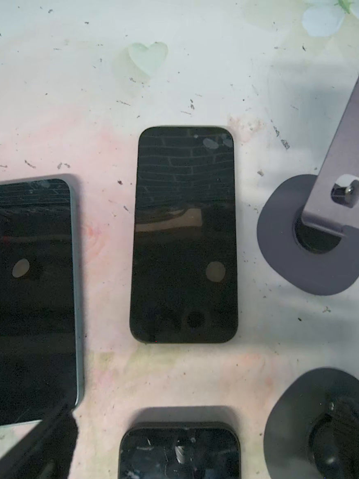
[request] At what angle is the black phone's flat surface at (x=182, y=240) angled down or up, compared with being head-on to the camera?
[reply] up by 15°
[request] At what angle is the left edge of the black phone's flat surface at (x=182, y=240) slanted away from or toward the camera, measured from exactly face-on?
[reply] away from the camera by 3°
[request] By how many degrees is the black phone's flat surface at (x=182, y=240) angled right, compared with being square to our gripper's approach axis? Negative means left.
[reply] 0
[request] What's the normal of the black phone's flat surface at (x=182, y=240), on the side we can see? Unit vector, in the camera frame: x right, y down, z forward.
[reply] [-0.07, -0.26, -0.96]
